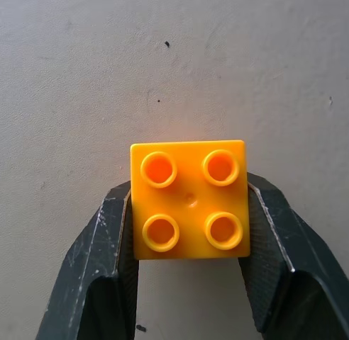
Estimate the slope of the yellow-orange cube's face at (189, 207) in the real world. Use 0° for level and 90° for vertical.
2 deg
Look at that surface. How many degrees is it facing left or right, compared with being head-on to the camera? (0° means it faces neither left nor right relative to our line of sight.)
right by 4 deg
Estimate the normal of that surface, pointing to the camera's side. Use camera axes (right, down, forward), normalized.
[0.02, -0.01, -1.00]
